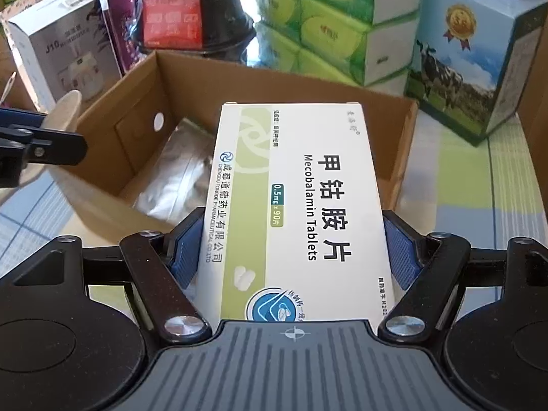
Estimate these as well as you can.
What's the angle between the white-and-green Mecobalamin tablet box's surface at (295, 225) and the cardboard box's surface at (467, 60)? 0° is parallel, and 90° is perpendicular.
89 deg.
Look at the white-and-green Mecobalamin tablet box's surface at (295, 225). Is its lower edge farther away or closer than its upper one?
Closer.
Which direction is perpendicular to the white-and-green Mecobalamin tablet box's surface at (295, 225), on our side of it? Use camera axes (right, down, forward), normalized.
x=-0.03, y=-0.54, z=-0.84
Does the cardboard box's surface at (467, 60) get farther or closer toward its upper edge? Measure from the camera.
Closer.
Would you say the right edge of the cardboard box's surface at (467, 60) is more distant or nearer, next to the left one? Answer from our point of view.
Nearer.
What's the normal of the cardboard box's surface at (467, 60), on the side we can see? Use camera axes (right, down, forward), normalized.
x=-0.83, y=0.48, z=-0.29
